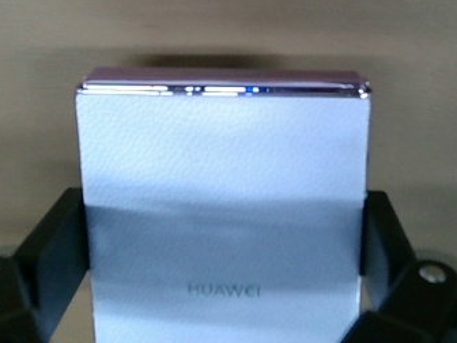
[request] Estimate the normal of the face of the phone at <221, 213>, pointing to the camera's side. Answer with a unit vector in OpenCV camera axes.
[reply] [-0.07, 0.44, -0.89]
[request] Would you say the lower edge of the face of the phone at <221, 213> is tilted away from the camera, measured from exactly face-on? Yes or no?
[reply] yes
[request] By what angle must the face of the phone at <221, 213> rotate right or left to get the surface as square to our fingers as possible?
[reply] turn it right by 1°
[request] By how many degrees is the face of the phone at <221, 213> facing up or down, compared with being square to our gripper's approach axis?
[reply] down by 3°
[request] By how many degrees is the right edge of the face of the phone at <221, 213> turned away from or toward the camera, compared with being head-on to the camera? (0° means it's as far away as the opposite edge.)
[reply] toward by 5°
